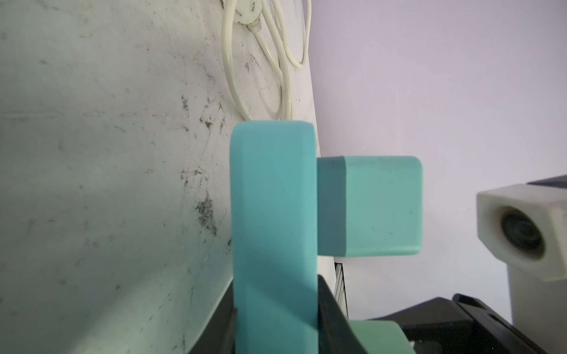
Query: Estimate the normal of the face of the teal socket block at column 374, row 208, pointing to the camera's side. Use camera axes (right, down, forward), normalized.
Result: [0.08, 0.03, -1.00]
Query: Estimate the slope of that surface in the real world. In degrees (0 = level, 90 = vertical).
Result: 61°
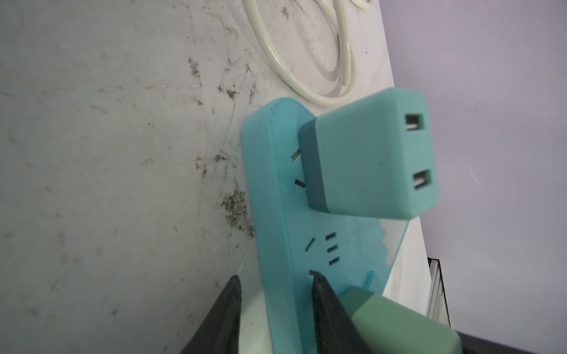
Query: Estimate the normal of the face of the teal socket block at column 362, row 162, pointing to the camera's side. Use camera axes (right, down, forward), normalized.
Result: [-0.75, 0.15, -0.64]
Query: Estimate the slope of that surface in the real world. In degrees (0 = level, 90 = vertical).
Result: 85°
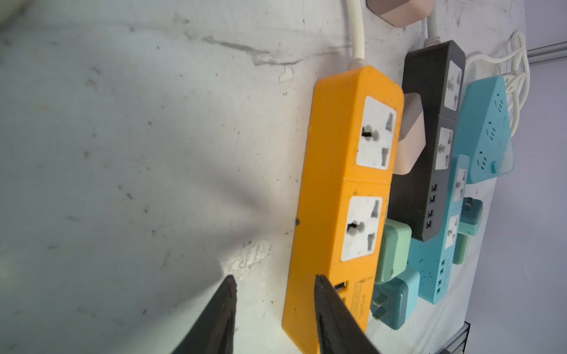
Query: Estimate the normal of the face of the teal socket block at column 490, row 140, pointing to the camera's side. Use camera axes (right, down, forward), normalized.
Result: [0.44, 0.05, -0.89]
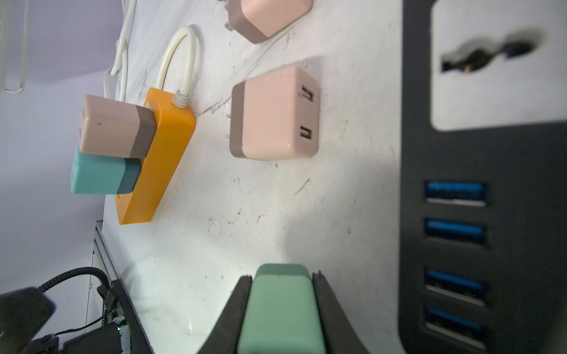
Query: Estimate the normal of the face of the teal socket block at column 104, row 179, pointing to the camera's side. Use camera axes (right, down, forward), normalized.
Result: [0.50, 0.74, -0.46]
